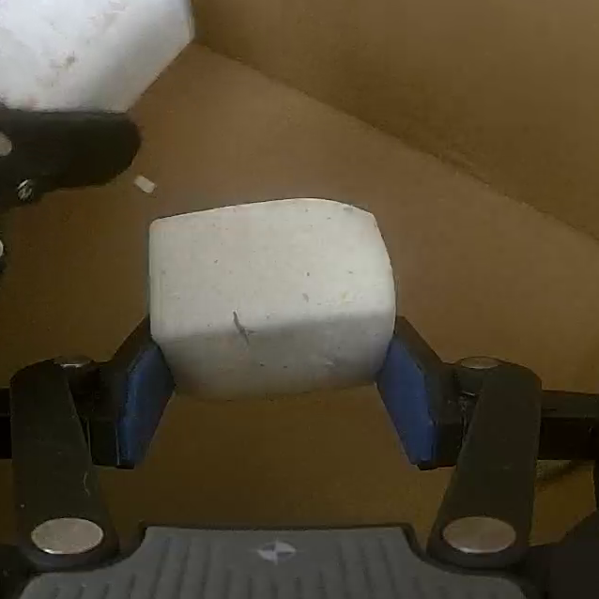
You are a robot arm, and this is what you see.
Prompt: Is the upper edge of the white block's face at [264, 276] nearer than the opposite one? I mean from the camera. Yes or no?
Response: no

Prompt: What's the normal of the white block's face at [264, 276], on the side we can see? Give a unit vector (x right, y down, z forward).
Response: (-0.03, -0.50, -0.87)

